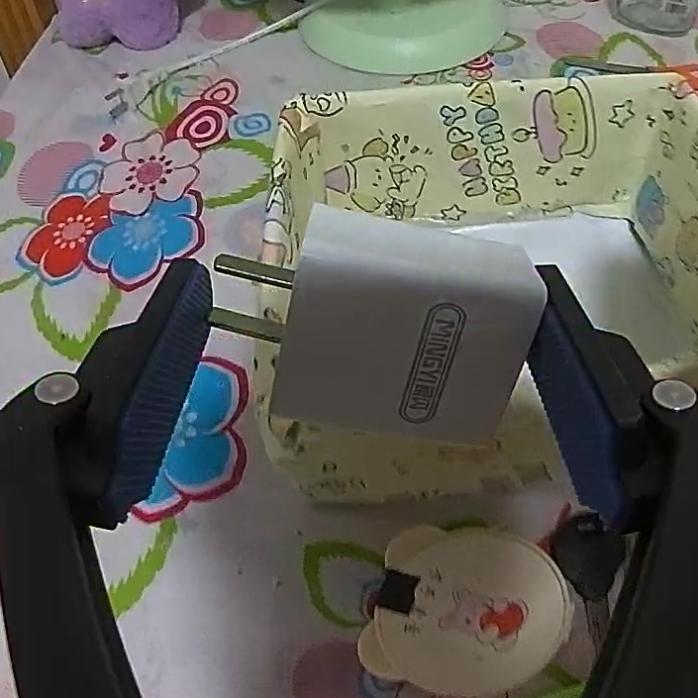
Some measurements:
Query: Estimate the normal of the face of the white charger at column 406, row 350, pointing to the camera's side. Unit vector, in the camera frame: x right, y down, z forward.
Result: (-0.03, 0.51, -0.86)
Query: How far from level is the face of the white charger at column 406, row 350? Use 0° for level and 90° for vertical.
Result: 60 deg.
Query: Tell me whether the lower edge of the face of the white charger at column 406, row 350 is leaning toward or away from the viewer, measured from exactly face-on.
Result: Away.
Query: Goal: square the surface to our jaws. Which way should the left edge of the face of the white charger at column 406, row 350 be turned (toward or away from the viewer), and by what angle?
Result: Turn it 2 deg toward the viewer.
